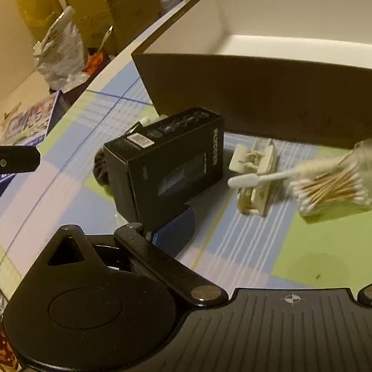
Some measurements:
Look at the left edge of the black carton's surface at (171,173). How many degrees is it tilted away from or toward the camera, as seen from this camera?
toward the camera by 45°
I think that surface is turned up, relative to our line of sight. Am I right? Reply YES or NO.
NO
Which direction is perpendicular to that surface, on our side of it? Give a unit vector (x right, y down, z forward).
(0.69, 0.38, -0.61)
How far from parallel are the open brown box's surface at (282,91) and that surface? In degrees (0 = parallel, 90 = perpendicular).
76°
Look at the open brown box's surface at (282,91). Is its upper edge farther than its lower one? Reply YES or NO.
NO
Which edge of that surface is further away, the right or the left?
the left edge
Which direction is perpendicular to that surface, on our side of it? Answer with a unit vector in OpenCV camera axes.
(-0.43, 0.83, -0.37)
